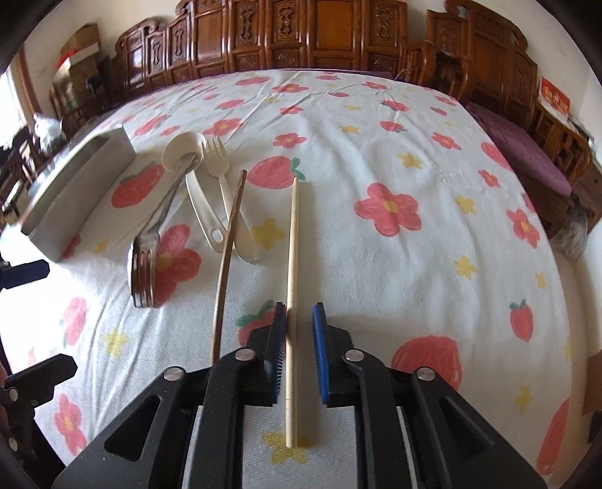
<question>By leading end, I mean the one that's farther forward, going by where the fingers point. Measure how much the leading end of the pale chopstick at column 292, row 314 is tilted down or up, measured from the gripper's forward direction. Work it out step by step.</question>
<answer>Ends: upper column 295, row 177; lower column 290, row 447
Axis, lower to upper (right, down, forward): (0.00, -0.82, 0.58)
Fingers: (-0.01, -0.22, 0.98)
Result: Up by 42 degrees.</answer>
